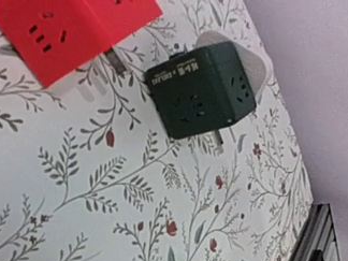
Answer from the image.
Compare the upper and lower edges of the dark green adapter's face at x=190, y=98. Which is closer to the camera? Upper
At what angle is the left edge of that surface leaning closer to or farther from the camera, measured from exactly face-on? 25° farther
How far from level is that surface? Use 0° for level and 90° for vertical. 88°
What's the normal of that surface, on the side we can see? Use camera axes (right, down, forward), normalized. x=-0.44, y=0.37, z=-0.82
